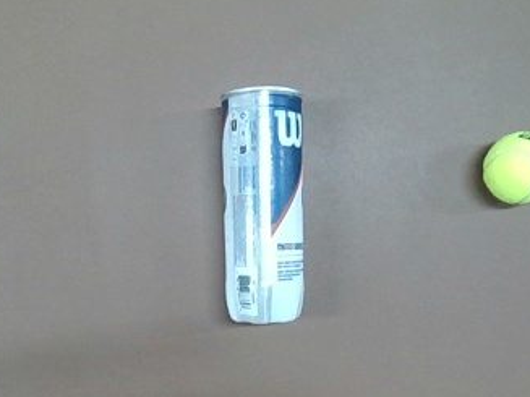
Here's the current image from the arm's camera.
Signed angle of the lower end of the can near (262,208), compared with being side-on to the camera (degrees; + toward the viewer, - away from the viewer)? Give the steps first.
Ends: lower (264,322); upper (259,86)
Axis, upper to lower (right, down, forward): [0.02, 1.00, -0.08]
Result: 4

